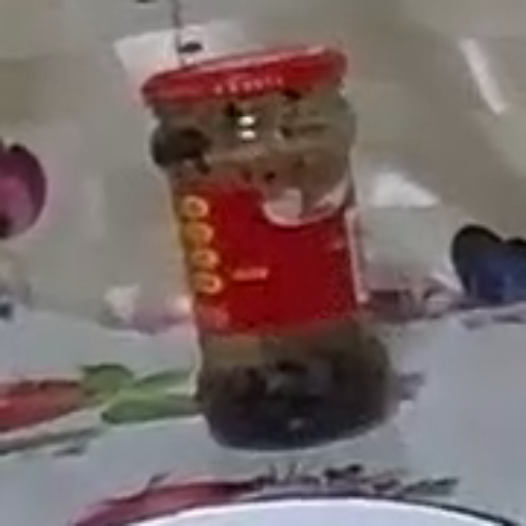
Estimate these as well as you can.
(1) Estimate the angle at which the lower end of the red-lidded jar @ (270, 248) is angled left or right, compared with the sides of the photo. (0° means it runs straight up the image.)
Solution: 9° right
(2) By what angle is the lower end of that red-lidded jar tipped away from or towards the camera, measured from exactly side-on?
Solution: 12° away
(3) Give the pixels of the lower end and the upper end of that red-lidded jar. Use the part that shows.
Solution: (301, 445) and (238, 52)
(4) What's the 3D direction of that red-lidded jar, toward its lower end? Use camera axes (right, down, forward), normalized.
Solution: (0.15, 0.96, 0.22)
